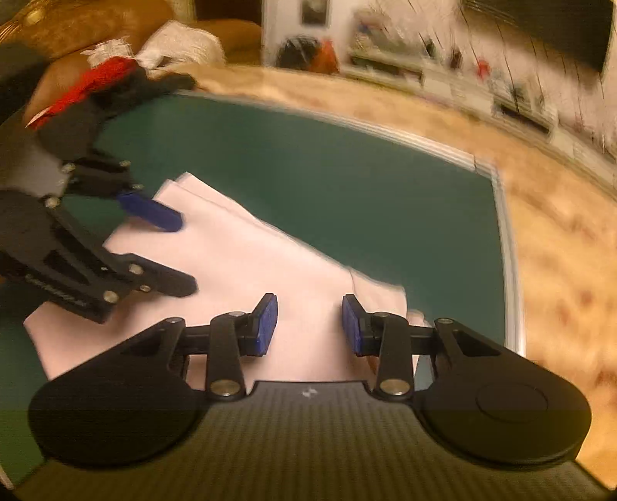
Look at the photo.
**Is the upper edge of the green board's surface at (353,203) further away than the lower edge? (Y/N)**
Y

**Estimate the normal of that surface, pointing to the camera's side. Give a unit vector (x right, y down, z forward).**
(0.04, -0.66, -0.75)

